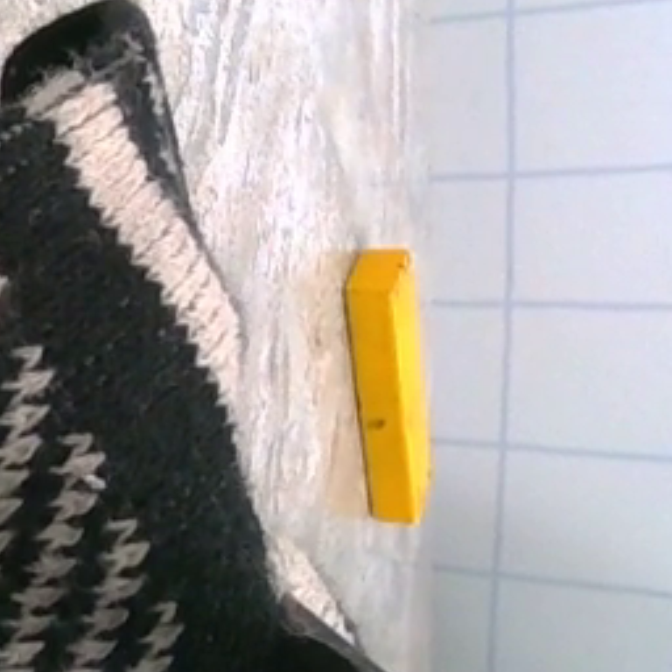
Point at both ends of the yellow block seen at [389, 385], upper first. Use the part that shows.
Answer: [377, 250] and [402, 523]
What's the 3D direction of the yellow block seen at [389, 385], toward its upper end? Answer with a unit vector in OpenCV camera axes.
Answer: x=-0.09, y=-0.88, z=-0.46
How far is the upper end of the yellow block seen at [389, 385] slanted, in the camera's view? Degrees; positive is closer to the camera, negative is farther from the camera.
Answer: 30
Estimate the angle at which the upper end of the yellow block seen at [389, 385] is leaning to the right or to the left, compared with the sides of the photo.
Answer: to the left by 5°
